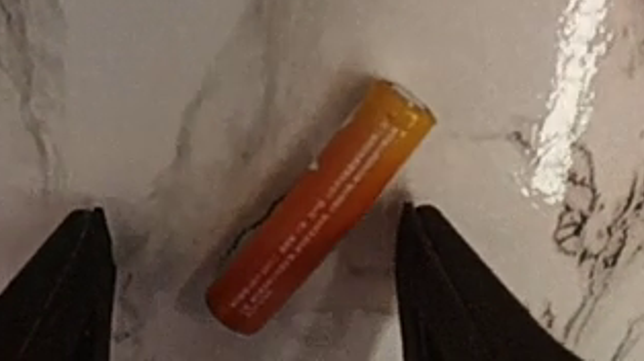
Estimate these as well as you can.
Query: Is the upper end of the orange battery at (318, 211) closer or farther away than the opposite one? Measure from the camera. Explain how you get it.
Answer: Ends: upper (409, 95); lower (221, 322)
Axis, lower to upper (right, down, forward): [0.60, -0.76, -0.25]
Result: Closer
